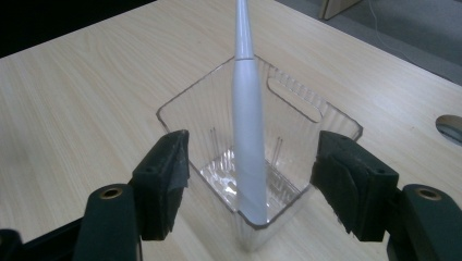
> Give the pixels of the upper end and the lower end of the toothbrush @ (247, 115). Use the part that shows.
(243, 0) and (252, 224)
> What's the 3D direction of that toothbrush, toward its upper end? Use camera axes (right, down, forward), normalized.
x=-0.04, y=-1.00, z=-0.08
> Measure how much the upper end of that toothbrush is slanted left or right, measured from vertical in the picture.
2° left
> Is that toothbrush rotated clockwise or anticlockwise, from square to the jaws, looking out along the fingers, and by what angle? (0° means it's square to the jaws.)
3° anticlockwise
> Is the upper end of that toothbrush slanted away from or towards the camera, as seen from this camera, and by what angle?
1° towards
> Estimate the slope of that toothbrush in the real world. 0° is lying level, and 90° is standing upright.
41°
